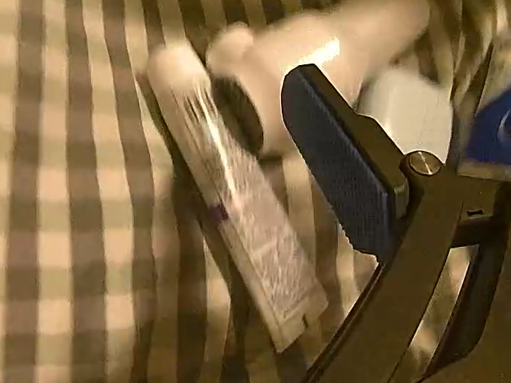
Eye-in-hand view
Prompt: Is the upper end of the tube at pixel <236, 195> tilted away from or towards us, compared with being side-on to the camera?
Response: Towards.

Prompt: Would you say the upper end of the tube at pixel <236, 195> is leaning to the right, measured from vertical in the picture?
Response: No.

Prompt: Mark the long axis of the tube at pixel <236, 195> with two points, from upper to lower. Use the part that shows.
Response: <160, 47> and <308, 337>

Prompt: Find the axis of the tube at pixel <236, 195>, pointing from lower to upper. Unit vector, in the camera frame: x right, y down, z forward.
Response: [-0.46, -0.88, -0.14]

